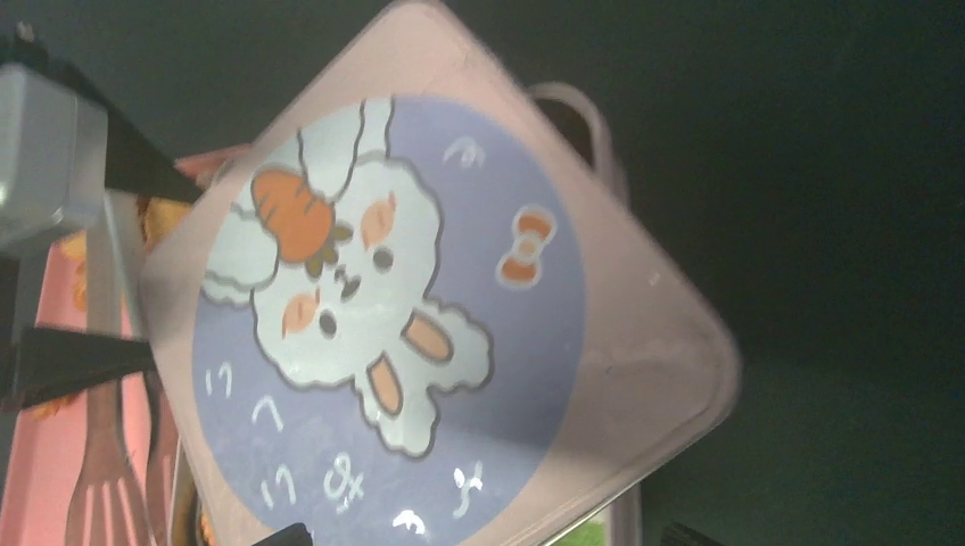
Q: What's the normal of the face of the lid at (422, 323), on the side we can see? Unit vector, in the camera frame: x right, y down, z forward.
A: x=-0.40, y=-0.14, z=-0.91
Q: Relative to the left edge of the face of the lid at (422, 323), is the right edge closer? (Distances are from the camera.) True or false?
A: true
